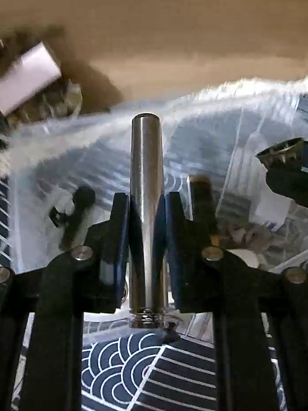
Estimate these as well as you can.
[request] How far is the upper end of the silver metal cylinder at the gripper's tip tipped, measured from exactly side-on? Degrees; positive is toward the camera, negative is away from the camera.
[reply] -18
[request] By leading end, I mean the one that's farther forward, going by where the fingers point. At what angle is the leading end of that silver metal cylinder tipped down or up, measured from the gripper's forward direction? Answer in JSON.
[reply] {"direction": "up", "degrees": 41}
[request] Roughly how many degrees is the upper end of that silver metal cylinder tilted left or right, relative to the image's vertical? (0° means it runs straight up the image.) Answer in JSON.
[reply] {"direction": "none", "degrees": 0}
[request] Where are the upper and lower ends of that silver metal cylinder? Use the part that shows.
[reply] (147, 114) and (147, 327)
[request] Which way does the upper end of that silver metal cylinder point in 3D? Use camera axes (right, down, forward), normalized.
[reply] x=-0.01, y=-0.95, z=0.32
